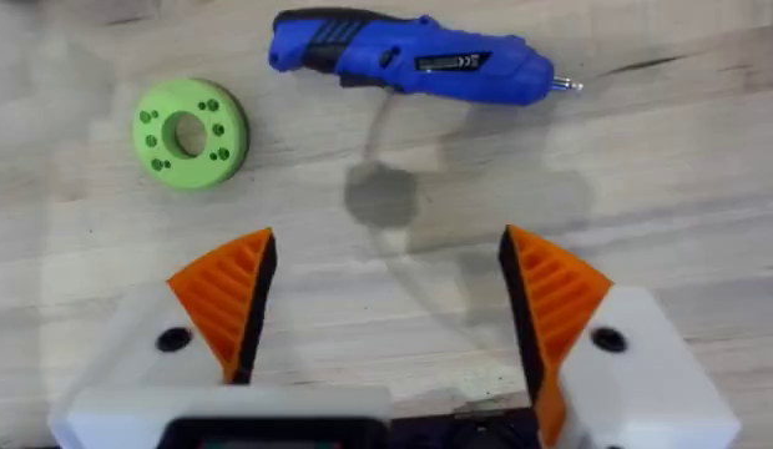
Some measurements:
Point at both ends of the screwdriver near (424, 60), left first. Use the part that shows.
(270, 33) and (582, 88)

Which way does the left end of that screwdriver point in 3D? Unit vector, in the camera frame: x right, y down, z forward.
x=-0.97, y=-0.21, z=0.09

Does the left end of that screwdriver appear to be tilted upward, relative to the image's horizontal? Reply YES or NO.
YES

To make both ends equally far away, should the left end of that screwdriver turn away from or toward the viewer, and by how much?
Turn it toward the viewer by 5 degrees

